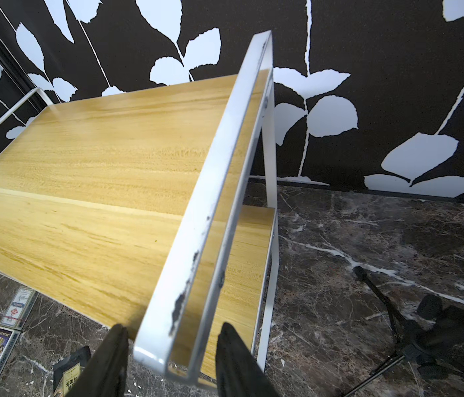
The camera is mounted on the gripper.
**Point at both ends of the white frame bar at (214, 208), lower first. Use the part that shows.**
(161, 374) and (272, 31)

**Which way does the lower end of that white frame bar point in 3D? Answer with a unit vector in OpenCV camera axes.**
(-0.23, 0.78, -0.58)

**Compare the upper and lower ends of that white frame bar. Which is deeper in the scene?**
the upper end

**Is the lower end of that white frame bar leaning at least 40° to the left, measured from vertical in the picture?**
no

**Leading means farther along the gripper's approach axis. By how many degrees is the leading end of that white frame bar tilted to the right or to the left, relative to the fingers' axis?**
to the right by 25°

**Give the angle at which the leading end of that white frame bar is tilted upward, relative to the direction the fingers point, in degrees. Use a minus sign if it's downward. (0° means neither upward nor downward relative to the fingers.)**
33

